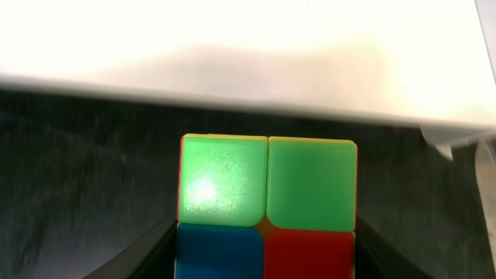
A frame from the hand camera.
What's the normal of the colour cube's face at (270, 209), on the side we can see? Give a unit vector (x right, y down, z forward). (-0.10, -0.07, -0.99)
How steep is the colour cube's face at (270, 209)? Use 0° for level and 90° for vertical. 19 degrees
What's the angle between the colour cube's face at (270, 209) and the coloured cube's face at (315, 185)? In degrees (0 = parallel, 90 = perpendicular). 1 degree
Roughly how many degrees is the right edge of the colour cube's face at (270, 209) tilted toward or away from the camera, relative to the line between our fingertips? toward the camera by 2 degrees
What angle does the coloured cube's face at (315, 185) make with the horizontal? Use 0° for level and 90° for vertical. 18 degrees
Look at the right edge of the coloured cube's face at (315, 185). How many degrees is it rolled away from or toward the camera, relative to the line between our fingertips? toward the camera by 1 degree
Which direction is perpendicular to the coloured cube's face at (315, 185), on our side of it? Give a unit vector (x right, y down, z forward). (-0.09, -0.08, -0.99)
